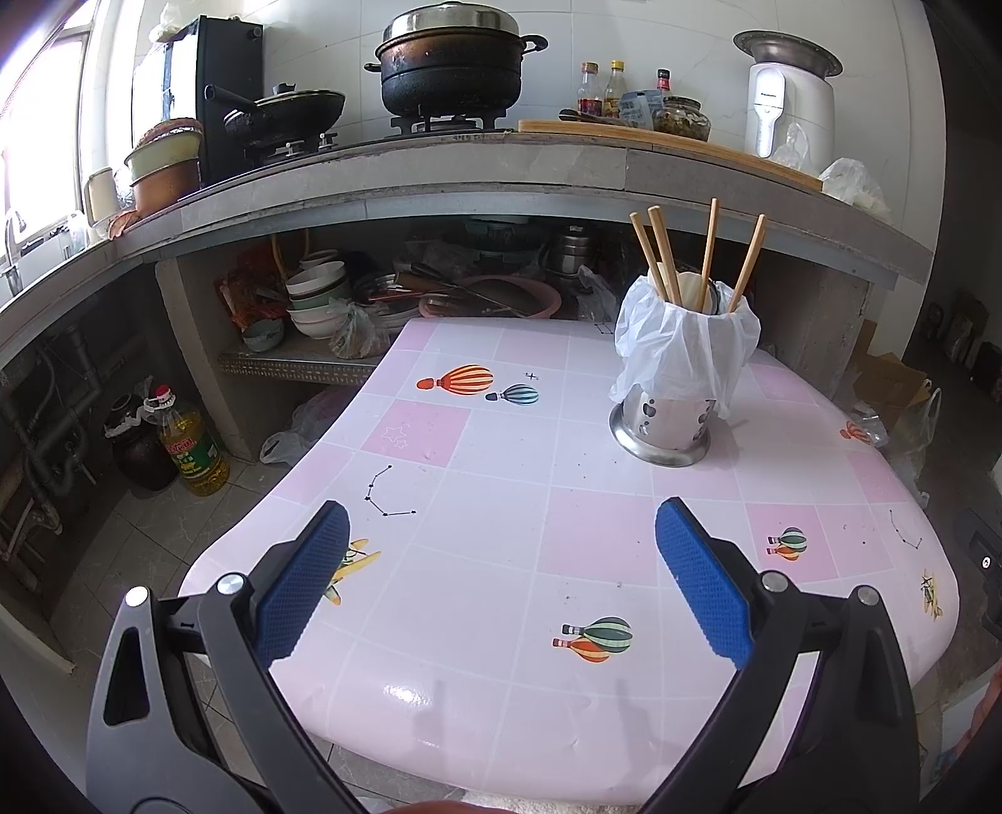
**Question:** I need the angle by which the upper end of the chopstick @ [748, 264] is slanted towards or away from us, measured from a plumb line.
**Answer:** Away by 5 degrees

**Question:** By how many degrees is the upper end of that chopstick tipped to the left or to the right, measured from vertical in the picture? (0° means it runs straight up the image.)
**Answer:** Right by 20 degrees

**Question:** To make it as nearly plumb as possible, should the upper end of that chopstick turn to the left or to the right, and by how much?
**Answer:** Turn it left by 8 degrees

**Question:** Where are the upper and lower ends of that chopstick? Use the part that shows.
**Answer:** [765, 214] and [730, 313]

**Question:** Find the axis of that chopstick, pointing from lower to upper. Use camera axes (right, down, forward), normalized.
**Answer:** x=0.19, y=-0.81, z=-0.56

